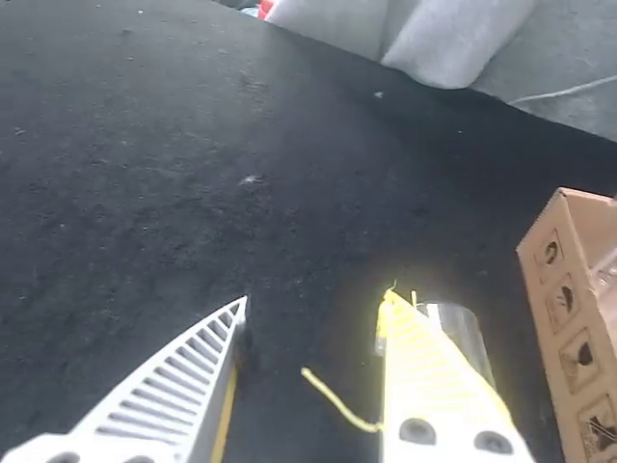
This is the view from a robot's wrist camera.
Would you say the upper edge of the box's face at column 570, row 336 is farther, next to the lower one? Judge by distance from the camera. yes
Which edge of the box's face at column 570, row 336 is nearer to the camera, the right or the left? right
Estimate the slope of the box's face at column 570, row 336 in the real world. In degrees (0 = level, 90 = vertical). 88 degrees
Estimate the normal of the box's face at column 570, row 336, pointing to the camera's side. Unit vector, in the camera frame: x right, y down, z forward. [-0.98, -0.21, 0.03]
